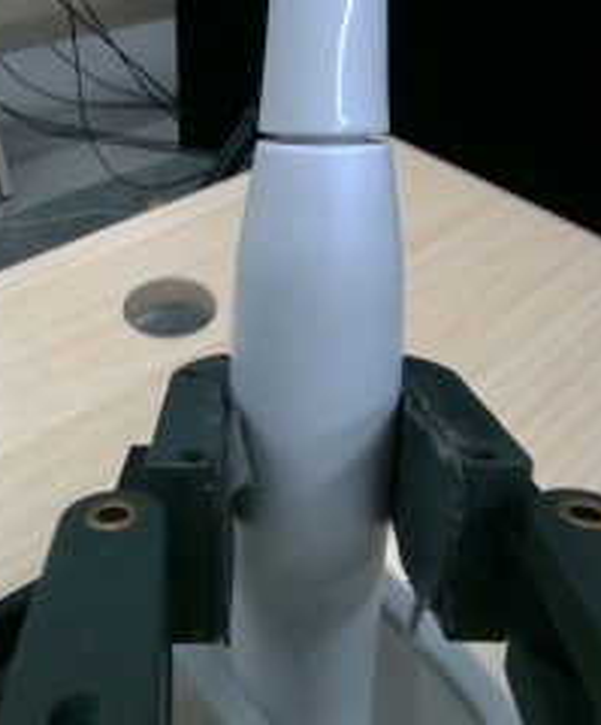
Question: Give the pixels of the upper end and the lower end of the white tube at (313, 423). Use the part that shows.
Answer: (321, 143) and (304, 724)

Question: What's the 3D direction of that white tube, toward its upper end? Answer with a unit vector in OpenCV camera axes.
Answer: x=0.02, y=-0.99, z=-0.16

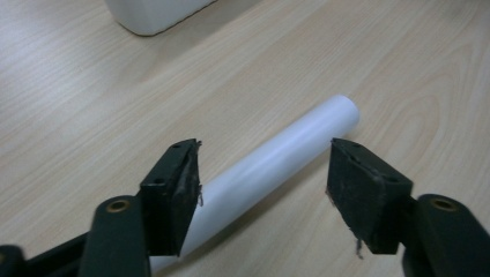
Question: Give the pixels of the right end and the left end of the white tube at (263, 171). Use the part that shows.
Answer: (351, 101) and (174, 243)

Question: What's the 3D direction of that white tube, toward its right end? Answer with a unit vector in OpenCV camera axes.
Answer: x=0.77, y=-0.56, z=0.29

